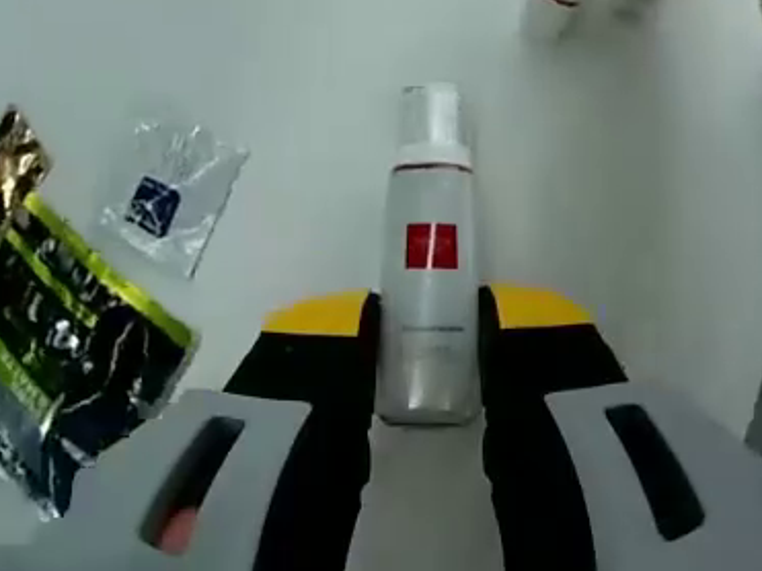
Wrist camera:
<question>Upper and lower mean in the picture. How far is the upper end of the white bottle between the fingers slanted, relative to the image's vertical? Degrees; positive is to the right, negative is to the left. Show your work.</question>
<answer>Ends: upper (431, 85); lower (426, 424)
Result: 1</answer>
